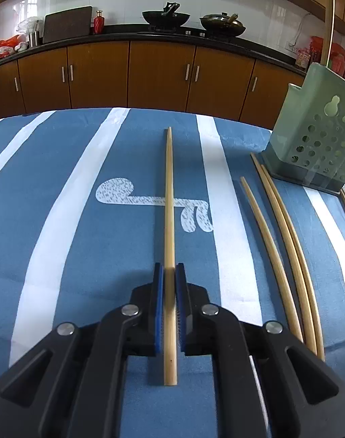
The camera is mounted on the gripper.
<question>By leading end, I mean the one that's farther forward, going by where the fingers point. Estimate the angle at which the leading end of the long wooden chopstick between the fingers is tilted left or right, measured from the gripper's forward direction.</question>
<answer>0°</answer>
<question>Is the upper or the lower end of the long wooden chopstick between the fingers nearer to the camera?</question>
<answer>the lower end</answer>
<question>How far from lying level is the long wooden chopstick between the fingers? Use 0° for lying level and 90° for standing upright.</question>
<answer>0°</answer>
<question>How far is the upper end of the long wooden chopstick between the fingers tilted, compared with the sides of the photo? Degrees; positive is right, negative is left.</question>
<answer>0</answer>
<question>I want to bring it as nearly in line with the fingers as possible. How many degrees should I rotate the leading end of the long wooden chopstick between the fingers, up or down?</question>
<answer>turn it down by 36°</answer>
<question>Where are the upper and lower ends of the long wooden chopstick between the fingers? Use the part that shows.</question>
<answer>168,127 and 170,385</answer>
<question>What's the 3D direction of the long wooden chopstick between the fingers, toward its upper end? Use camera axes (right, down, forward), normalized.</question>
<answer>(-0.01, -0.77, 0.63)</answer>
